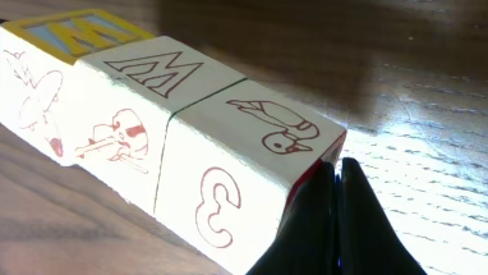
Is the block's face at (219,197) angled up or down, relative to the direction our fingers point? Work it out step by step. Normal (right, down, forward): x=-0.56, y=0.33, z=-0.76
Fingers: x=0.17, y=-0.60, z=0.78
Result: up
